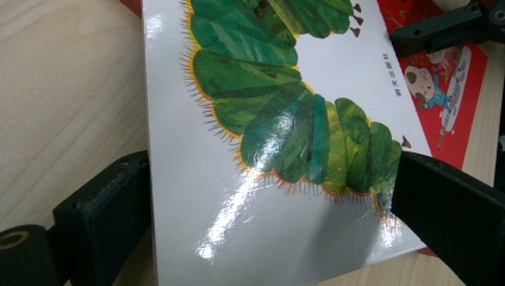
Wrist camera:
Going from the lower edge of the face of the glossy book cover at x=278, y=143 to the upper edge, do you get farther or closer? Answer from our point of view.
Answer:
farther
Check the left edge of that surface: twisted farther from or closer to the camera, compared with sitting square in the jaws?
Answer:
closer to the camera
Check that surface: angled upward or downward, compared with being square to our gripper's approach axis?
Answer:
upward
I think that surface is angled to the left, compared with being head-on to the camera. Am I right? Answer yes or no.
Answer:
no
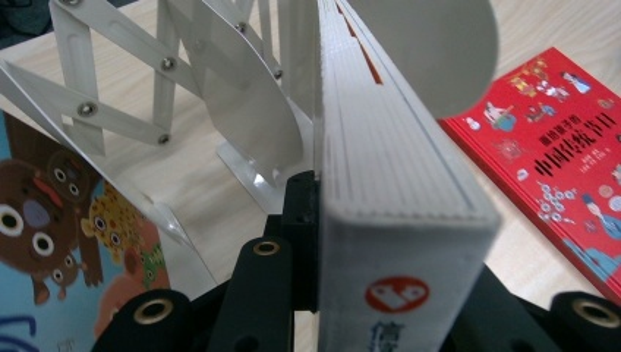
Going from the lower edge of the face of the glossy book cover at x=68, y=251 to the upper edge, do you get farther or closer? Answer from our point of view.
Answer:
farther
